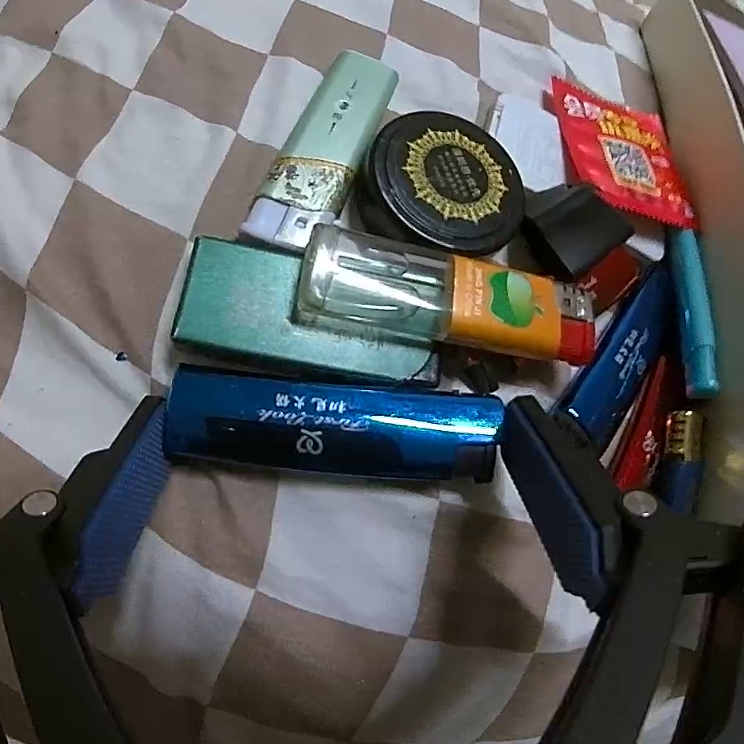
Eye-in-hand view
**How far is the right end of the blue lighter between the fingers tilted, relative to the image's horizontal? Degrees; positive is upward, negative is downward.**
-5

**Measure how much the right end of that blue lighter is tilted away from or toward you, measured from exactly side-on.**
Away from me by 6°

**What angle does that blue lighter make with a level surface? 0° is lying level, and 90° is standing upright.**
5°

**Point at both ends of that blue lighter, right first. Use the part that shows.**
(502, 439) and (166, 409)

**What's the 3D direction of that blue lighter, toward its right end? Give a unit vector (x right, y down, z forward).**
[0.98, 0.09, 0.16]

